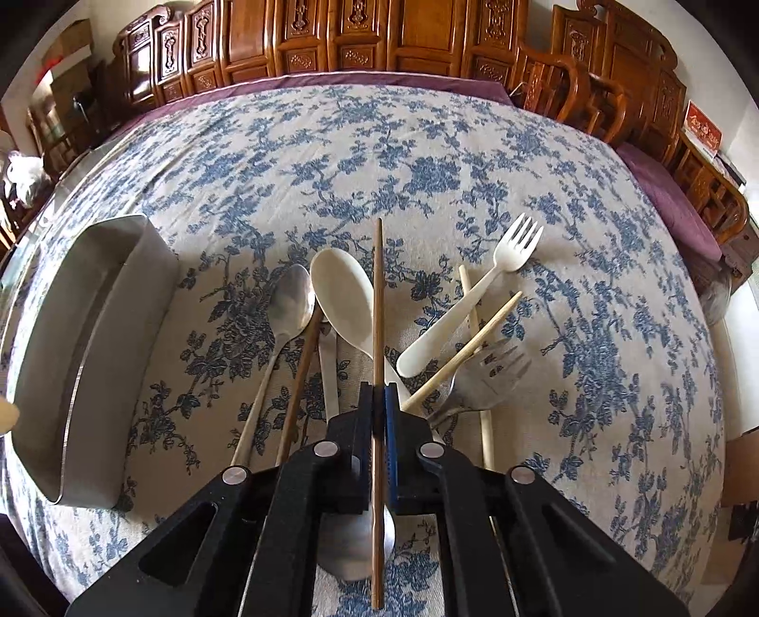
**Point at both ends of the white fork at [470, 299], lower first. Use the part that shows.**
[400, 375] and [536, 220]

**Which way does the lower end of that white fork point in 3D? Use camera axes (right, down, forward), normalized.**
[-0.68, 0.60, -0.41]

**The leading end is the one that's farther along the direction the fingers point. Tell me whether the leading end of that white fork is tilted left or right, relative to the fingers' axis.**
Right

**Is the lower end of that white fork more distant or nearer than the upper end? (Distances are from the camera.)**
Nearer

